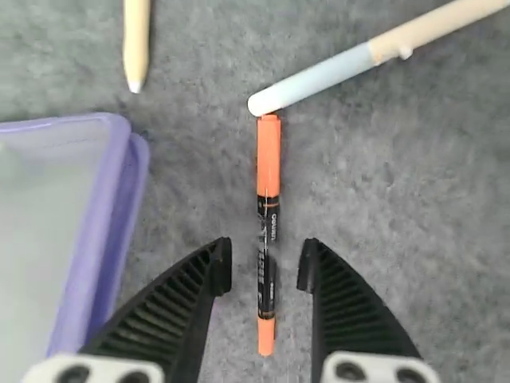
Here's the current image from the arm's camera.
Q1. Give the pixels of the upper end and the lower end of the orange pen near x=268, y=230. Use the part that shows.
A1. x=268, y=115 and x=267, y=355

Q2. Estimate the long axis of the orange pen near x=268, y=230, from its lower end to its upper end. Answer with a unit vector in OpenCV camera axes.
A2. [0.00, -0.96, -0.28]

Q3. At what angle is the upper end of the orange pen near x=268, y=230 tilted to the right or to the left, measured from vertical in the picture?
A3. 0 deg.

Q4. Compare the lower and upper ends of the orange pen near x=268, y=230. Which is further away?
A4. Lower.

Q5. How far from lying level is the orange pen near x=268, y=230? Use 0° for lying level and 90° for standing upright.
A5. 2 deg.

